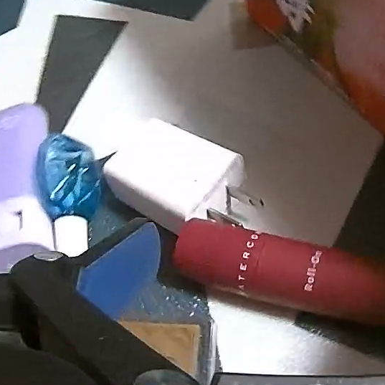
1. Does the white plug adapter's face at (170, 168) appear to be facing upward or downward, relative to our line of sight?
upward
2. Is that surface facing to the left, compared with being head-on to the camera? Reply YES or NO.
YES
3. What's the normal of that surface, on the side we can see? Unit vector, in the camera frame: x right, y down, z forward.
(-0.24, -0.60, -0.76)
